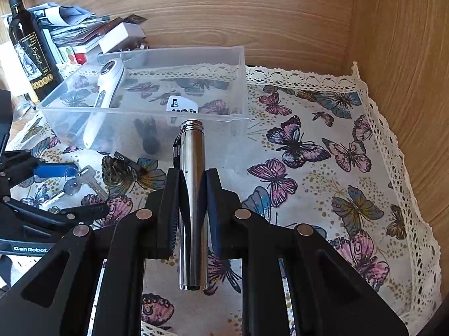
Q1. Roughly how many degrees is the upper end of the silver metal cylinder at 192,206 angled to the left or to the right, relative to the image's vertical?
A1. Left by 1°

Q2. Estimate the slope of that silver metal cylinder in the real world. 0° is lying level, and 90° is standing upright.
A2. 13°

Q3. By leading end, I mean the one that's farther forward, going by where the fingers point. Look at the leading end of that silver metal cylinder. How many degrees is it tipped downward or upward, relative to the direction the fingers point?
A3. Up by 40°

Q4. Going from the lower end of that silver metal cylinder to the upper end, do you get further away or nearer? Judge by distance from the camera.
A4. Further away

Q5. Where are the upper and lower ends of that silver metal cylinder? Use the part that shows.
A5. 191,120 and 194,290

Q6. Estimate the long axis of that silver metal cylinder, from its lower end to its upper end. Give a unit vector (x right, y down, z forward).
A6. [-0.09, -0.92, 0.39]

